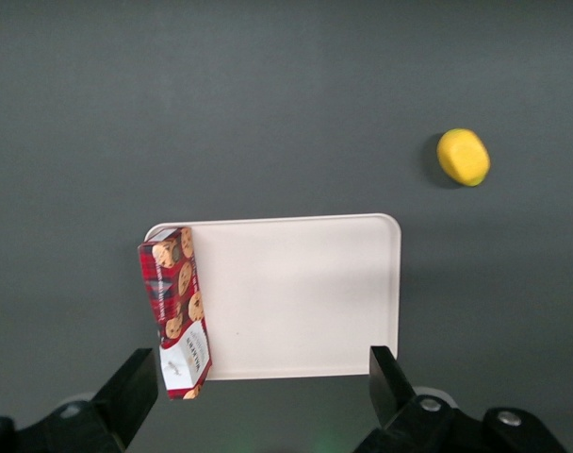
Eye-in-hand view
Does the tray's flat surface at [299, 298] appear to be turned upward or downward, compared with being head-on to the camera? downward
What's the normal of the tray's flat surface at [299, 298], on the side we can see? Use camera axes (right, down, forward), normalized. x=-0.02, y=0.23, z=-0.97
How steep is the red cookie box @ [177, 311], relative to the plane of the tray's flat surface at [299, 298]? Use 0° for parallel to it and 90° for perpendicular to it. 0°
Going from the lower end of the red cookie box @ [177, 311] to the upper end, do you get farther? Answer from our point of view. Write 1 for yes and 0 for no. 0
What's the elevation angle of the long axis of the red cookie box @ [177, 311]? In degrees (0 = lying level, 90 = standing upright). 0°
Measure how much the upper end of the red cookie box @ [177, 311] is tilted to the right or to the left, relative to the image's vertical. to the left by 11°
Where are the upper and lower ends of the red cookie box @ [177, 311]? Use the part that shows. [162, 229] and [194, 397]
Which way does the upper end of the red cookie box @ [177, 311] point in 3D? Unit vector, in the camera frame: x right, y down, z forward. x=-0.10, y=-0.97, z=-0.22
